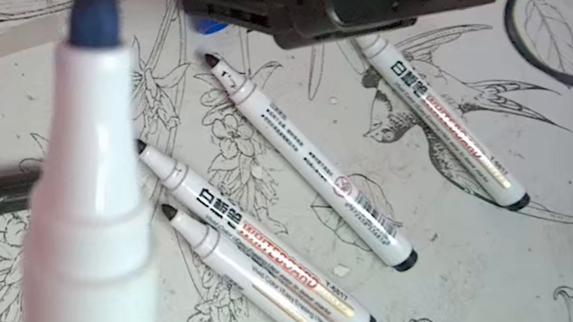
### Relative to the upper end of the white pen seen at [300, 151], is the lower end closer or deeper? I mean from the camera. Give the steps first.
Ends: lower [411, 267]; upper [206, 53]
Axis, upper to lower (right, down, forward): (0.66, 0.68, 0.31)
Result: deeper

